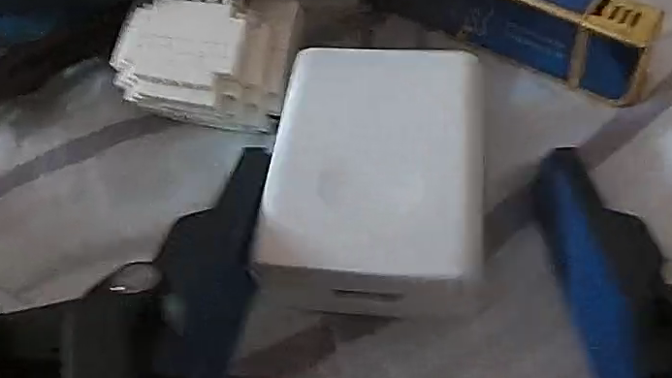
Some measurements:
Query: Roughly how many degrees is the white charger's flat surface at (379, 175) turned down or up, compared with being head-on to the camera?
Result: up by 33 degrees
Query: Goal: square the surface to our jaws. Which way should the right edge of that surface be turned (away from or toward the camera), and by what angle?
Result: turn it away from the camera by 2 degrees
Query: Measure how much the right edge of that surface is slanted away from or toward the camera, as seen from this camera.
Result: toward by 5 degrees
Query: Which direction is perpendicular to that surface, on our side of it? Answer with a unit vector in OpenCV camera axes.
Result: x=-0.12, y=-0.53, z=-0.84
